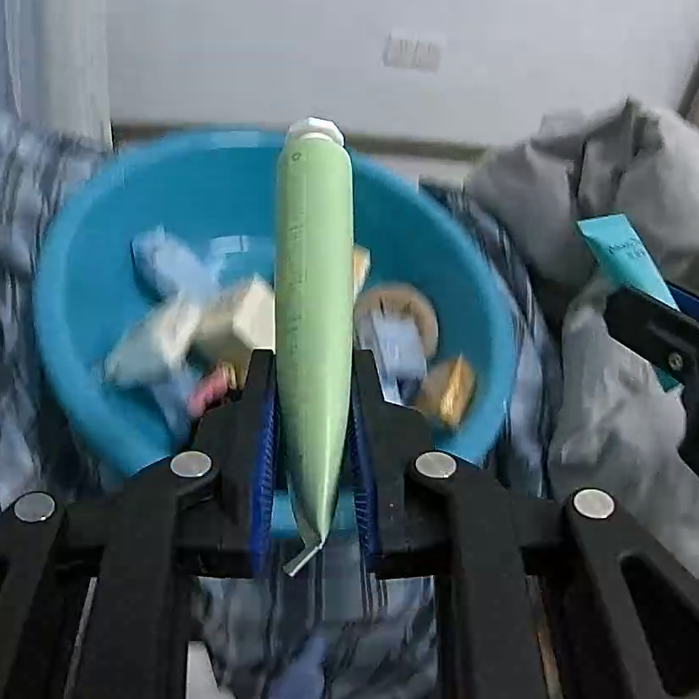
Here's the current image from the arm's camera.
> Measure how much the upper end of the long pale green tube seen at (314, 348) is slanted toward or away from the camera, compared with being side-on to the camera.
5 degrees away.
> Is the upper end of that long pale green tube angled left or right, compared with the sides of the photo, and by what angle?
0 degrees.
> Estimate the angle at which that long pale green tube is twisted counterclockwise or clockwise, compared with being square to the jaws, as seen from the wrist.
0 degrees.
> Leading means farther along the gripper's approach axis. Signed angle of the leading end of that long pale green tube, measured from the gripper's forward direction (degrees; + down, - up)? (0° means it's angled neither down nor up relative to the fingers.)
-57
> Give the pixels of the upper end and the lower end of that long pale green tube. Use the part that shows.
(315, 119) and (312, 575)
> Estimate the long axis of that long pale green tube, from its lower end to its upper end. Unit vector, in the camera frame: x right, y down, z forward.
[-0.01, -1.00, 0.07]
